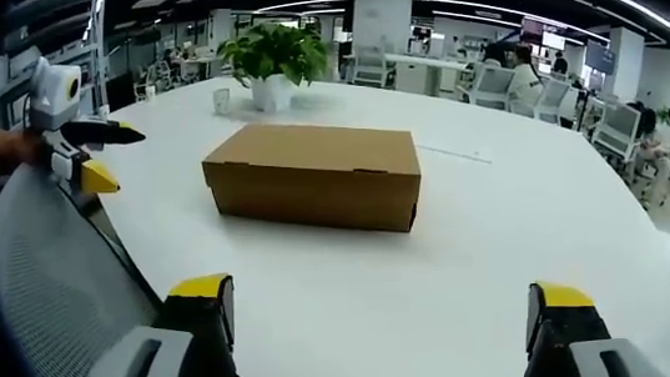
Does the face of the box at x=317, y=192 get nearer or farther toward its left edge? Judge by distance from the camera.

farther

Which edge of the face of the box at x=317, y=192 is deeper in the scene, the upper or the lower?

lower

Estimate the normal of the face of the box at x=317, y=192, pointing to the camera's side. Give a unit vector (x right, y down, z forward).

[-0.17, 0.55, -0.82]

